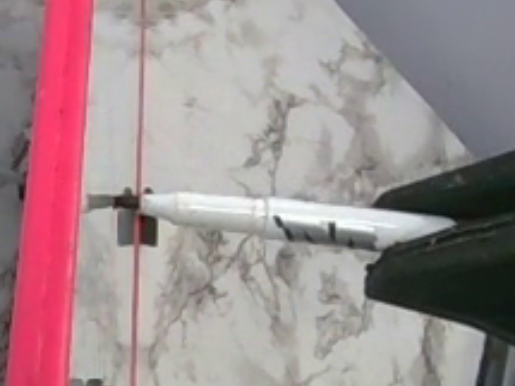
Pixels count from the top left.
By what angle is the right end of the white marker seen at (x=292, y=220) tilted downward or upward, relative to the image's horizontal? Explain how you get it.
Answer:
Ends: right (x=452, y=234); left (x=139, y=206)
Result: Down by 5 deg.
